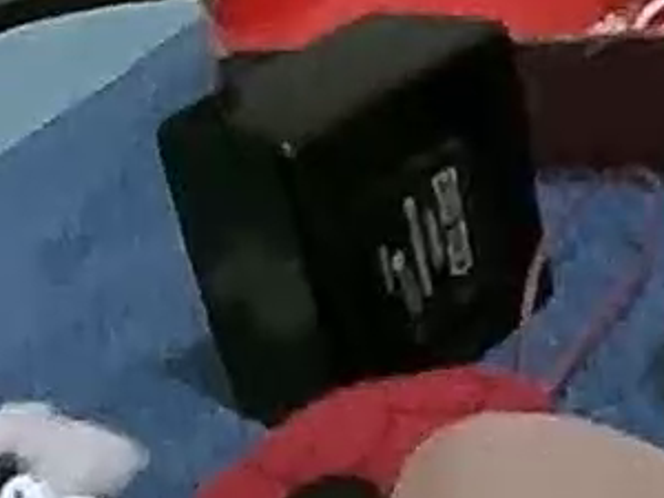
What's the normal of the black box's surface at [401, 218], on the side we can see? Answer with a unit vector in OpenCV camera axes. [0.66, 0.15, -0.73]
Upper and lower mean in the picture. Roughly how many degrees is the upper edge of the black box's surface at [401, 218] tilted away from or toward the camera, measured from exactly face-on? 11 deg toward.
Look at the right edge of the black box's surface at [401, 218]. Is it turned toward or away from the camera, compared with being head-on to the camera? Away.
